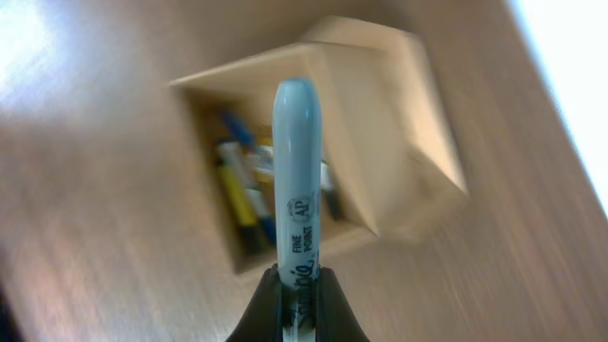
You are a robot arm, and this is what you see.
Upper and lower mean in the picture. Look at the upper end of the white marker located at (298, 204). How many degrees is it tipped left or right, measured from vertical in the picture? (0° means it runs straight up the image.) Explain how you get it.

Ends: upper (297, 79); lower (299, 340)
Result: 0°

